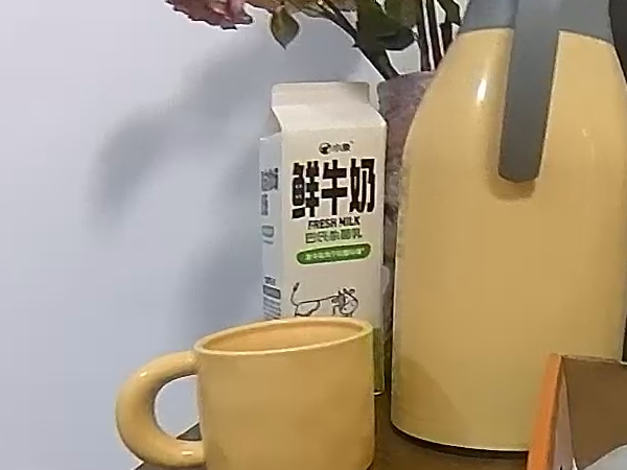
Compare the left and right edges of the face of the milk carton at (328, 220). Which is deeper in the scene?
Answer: The right edge
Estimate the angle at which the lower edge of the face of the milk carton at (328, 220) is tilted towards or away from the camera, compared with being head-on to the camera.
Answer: 0°
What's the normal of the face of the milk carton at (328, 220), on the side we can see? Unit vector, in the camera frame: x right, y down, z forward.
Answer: (0.22, 0.01, -0.98)
